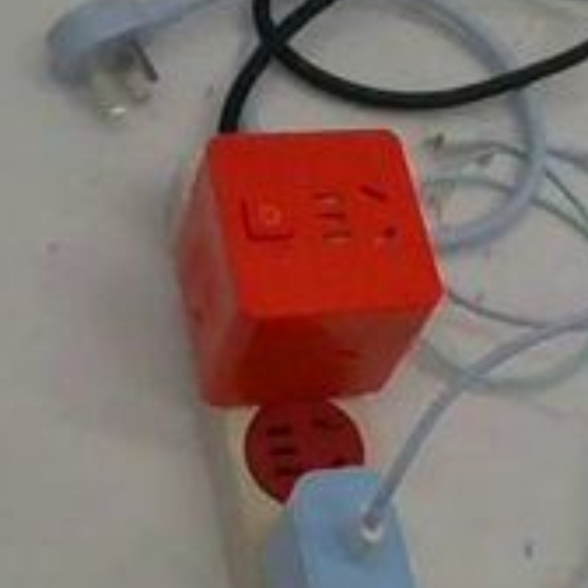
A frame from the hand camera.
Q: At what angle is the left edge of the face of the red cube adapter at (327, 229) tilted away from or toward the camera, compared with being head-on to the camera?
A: Toward the camera by 14°
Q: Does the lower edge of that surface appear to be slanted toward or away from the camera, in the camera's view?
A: Toward the camera
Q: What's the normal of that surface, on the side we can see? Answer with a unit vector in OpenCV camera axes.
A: [0.18, -0.48, -0.86]
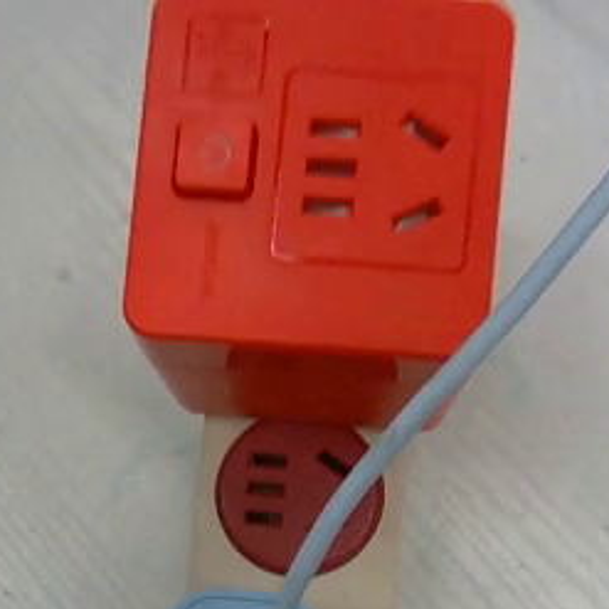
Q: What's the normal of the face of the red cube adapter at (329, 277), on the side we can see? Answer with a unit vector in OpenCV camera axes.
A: [-0.02, -0.29, -0.96]
